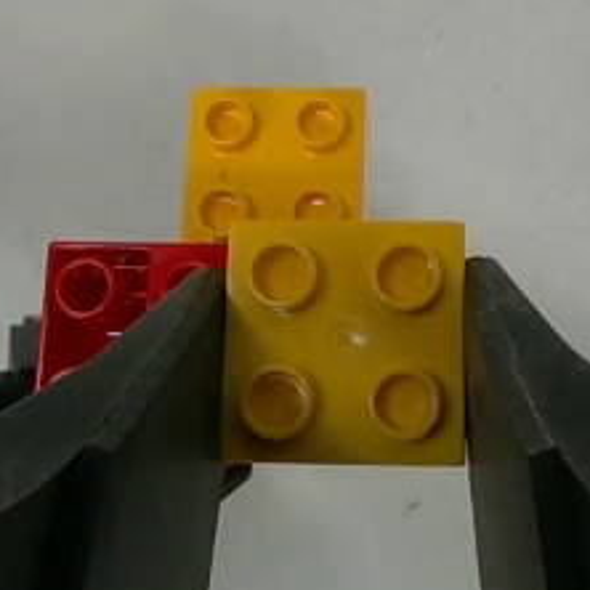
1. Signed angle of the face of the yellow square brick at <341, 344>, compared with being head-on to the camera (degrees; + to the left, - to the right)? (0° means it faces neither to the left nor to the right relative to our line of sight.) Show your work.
Normal (right, down, forward): (-0.12, -0.11, -0.99)
Result: 4
